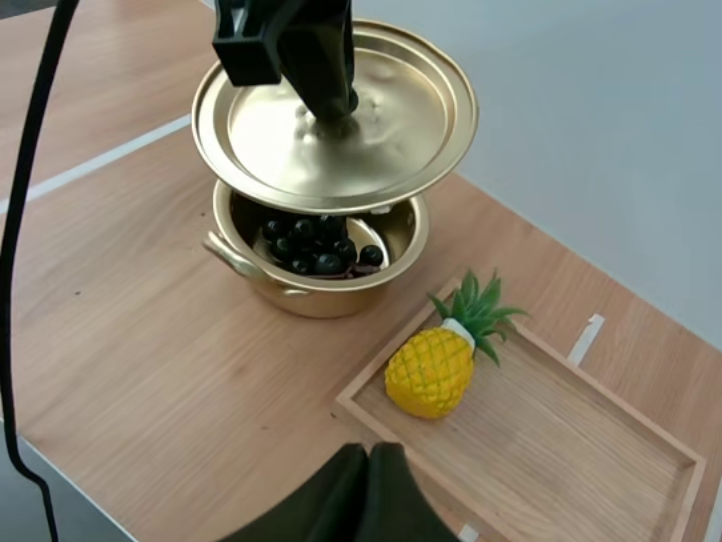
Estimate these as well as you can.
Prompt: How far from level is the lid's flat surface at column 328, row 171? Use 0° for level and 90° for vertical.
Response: 12 degrees

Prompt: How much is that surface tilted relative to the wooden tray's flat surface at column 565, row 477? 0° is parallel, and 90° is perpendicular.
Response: 12 degrees

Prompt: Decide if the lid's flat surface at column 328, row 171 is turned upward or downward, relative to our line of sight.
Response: upward

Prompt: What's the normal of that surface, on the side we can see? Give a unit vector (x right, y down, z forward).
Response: [-0.05, -0.53, -0.85]

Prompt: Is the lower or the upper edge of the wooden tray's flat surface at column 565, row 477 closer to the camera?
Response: the lower edge

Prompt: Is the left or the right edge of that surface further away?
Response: the right edge

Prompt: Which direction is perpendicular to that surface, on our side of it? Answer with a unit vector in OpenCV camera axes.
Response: [0.14, -0.61, -0.78]

